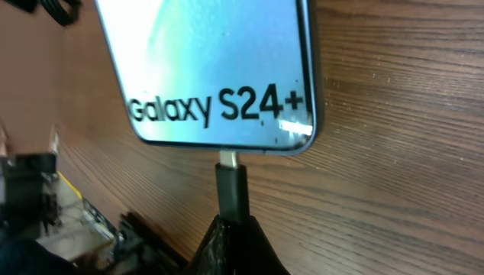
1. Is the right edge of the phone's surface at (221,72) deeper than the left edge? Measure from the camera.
Nope.
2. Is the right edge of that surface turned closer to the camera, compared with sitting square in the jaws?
Yep.
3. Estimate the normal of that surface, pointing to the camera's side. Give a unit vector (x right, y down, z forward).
[-0.52, 0.29, -0.80]
